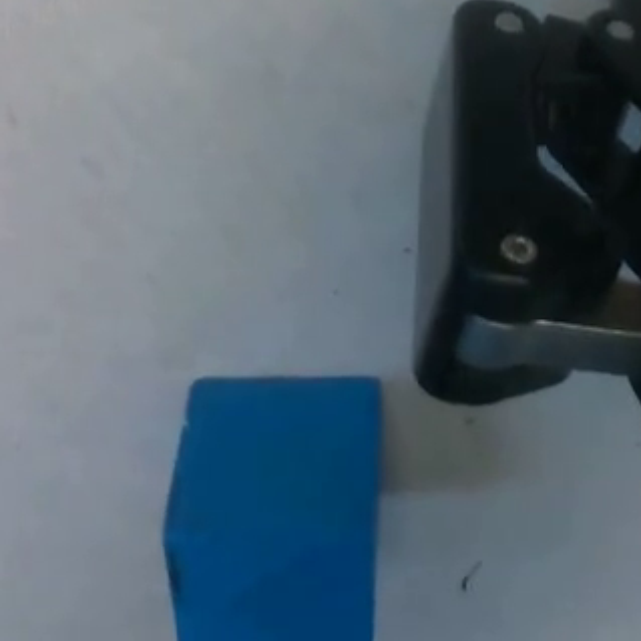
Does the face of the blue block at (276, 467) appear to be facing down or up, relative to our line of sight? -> up
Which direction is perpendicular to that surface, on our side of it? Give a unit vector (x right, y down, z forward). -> x=0.01, y=-0.66, z=-0.75
